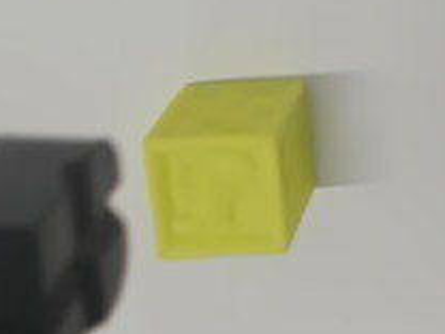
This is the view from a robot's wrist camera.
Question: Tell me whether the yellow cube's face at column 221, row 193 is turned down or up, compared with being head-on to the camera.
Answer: down

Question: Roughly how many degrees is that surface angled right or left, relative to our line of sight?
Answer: left by 18°

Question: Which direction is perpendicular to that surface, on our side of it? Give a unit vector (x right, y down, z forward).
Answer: x=-0.29, y=0.41, z=-0.87

